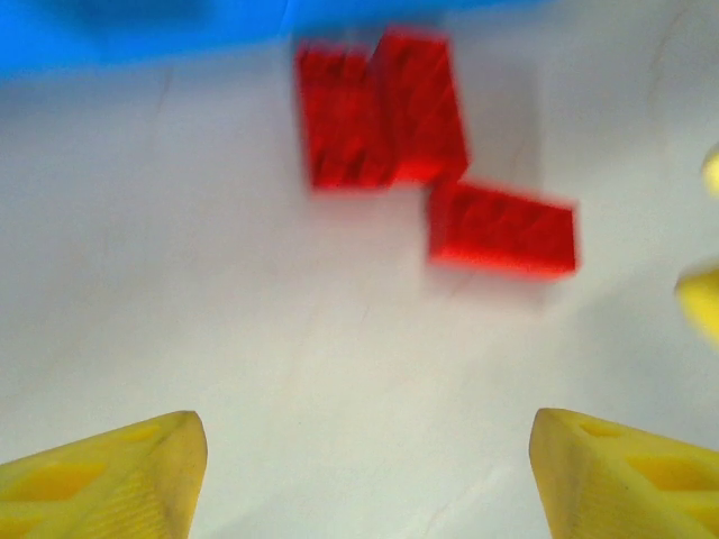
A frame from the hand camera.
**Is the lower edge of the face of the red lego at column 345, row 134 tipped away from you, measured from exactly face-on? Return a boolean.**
False

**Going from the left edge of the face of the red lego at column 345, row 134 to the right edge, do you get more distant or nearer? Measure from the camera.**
More distant.

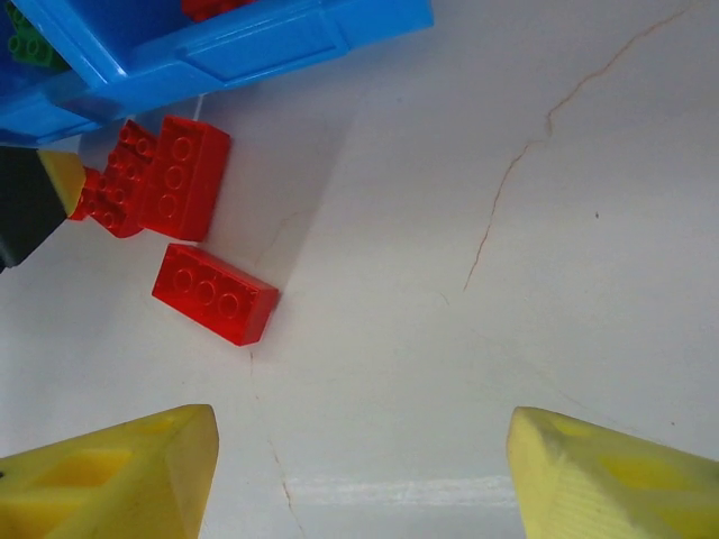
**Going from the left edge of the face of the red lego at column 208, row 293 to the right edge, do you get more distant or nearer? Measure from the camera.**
Nearer.

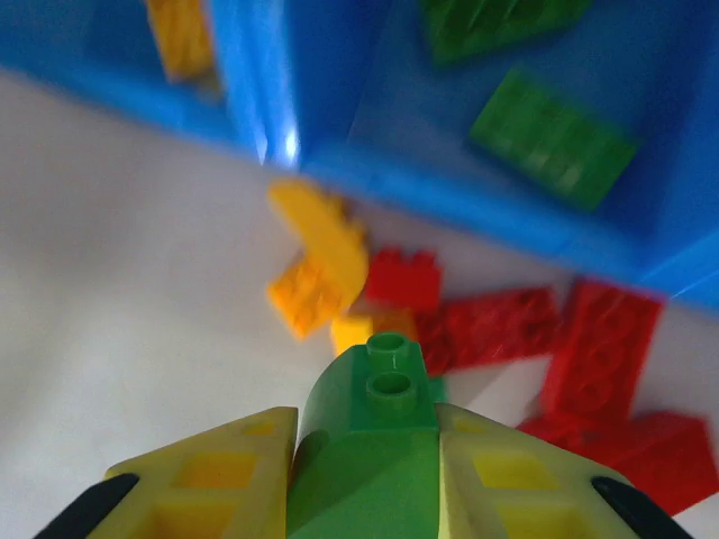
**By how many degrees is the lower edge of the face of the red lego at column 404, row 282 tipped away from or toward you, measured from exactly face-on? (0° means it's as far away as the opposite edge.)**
Away from me by 5 deg.

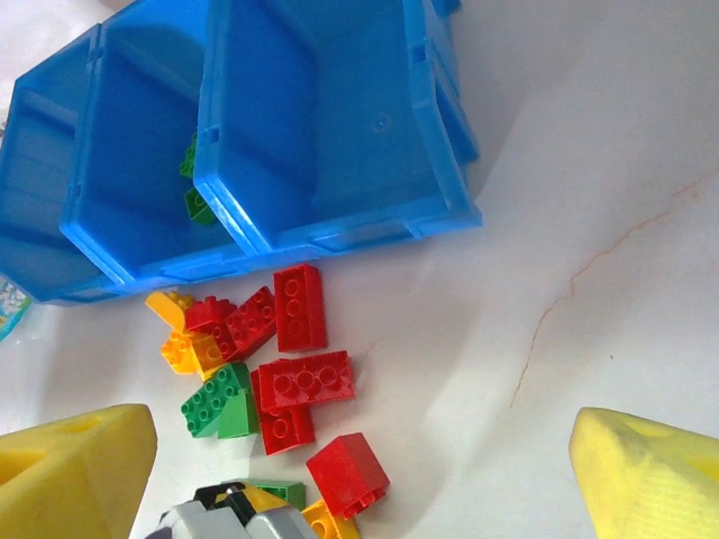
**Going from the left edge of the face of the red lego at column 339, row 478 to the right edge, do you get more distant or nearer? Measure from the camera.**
Nearer.

